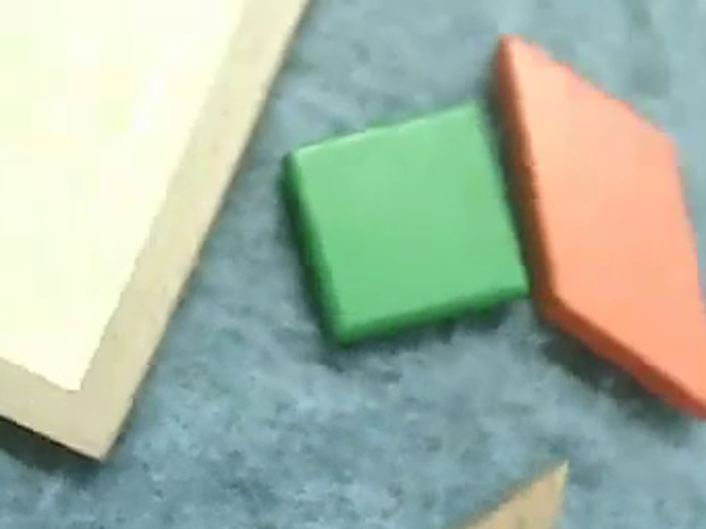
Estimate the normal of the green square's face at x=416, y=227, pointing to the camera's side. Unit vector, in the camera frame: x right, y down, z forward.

(0.19, -0.28, -0.94)

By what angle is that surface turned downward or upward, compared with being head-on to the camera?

upward by 19°

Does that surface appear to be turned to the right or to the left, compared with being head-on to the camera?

to the right

